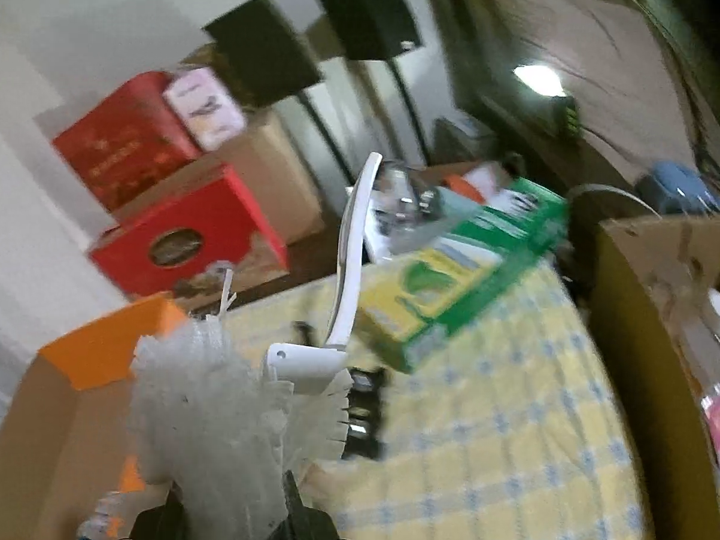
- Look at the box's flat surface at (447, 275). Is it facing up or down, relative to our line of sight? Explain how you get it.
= Normal (right, down, forward): (-0.26, -0.71, -0.66)
Result: Up
